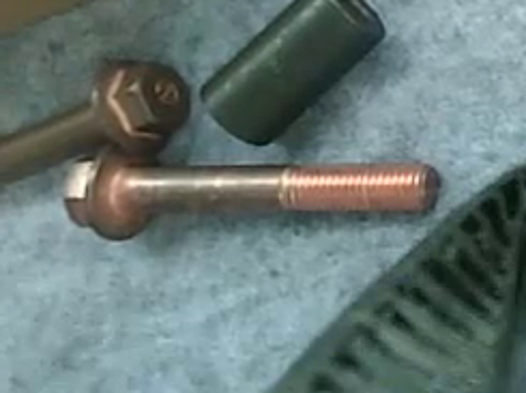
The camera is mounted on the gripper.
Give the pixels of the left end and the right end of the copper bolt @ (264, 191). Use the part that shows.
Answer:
(65, 192) and (439, 188)
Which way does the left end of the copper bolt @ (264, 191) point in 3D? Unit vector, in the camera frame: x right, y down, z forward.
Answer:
[-0.87, -0.03, 0.50]
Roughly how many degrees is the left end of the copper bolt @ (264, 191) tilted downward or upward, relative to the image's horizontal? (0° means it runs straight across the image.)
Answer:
1 deg downward
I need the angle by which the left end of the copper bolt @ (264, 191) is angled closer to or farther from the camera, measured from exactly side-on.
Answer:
31 deg farther from the camera
